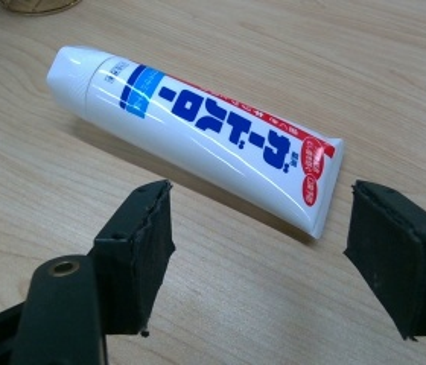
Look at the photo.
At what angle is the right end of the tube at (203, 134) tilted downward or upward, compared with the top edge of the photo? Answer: 24 degrees down
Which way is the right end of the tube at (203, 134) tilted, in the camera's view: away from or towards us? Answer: Towards
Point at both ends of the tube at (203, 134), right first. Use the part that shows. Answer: (340, 195) and (49, 67)
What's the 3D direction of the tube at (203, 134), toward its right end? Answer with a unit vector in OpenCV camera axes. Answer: [0.91, 0.41, -0.11]
